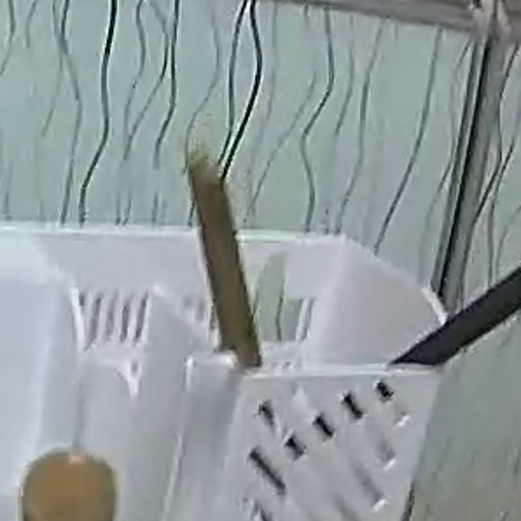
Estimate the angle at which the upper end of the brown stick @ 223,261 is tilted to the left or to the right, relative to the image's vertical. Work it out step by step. Ends: upper 200,151; lower 245,371
Result: left by 11°
